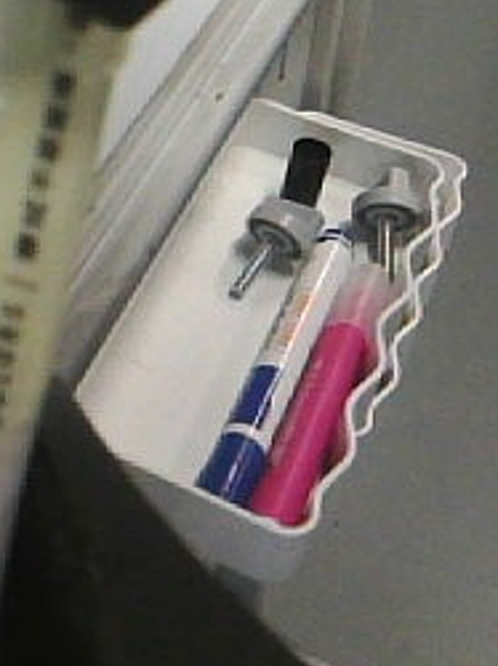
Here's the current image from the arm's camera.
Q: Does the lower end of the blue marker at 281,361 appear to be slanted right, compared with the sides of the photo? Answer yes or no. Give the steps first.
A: Ends: lower 220,499; upper 342,226
Result: no
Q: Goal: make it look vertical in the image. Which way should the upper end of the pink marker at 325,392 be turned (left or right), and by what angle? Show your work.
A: Ends: upper 378,265; lower 272,521
Result: turn it 22° left
